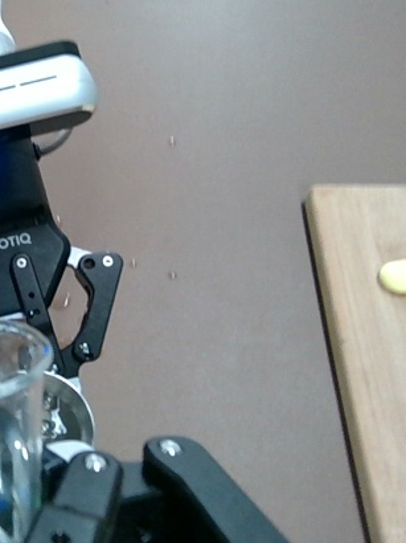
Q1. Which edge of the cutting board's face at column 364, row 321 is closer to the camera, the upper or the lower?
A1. Lower.

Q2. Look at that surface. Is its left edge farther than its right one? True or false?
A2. False.

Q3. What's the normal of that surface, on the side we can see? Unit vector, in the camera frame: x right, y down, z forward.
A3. [0.12, -0.45, -0.89]

